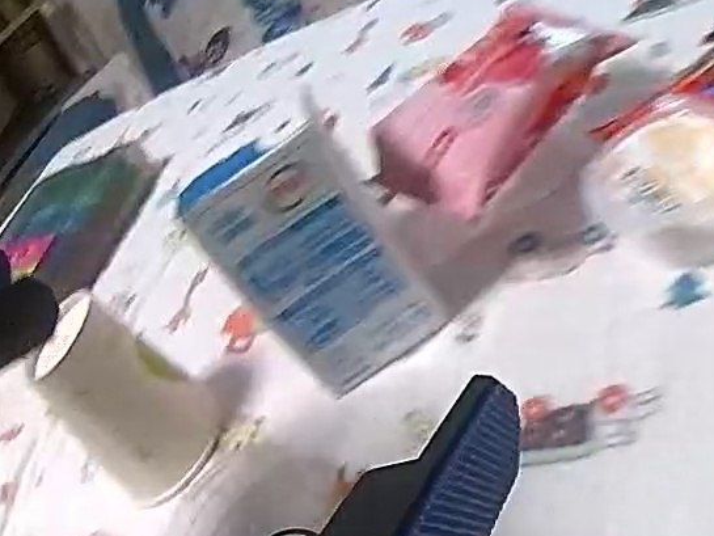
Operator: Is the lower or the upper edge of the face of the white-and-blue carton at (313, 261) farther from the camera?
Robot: the lower edge
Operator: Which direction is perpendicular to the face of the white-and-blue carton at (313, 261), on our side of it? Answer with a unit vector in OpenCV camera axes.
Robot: x=0.12, y=0.51, z=-0.85
